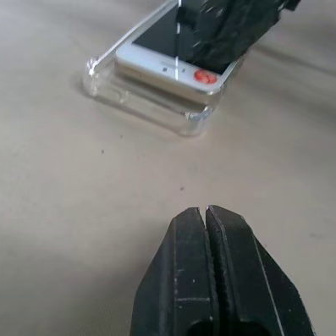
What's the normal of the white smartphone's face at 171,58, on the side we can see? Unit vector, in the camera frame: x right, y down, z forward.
(0.16, -0.66, -0.74)
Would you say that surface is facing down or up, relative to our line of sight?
up
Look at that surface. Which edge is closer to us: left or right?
left
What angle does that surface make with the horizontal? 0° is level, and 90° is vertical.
3°
